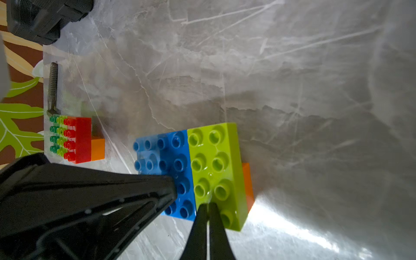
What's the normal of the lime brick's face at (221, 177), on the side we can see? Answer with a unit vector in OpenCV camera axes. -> (-0.45, 0.00, -0.89)
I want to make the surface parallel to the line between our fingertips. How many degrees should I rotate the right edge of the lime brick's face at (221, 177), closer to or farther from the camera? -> Turn it 27° farther from the camera.
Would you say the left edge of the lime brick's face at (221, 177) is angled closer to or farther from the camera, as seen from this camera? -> Farther from the camera.
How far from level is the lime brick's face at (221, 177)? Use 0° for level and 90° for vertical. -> 4°.
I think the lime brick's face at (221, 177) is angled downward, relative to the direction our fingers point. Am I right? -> Nope.
